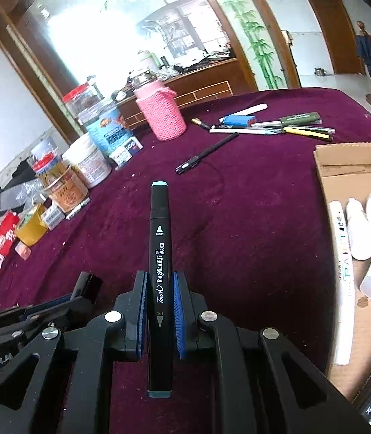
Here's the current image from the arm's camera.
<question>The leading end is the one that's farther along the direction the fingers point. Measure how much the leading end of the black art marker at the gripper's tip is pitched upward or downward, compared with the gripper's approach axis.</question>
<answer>Up by 42 deg</answer>
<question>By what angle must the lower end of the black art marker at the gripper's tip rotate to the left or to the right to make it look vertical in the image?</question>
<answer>Turn it left by 1 deg</answer>
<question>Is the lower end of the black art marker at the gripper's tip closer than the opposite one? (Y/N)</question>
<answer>Y</answer>
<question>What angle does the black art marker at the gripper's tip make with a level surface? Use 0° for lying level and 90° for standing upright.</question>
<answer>12 deg</answer>
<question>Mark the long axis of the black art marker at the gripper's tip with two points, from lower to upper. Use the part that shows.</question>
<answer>(163, 397) and (158, 180)</answer>
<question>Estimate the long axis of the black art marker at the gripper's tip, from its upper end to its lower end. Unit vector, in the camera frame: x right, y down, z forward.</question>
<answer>x=0.09, y=0.82, z=-0.57</answer>
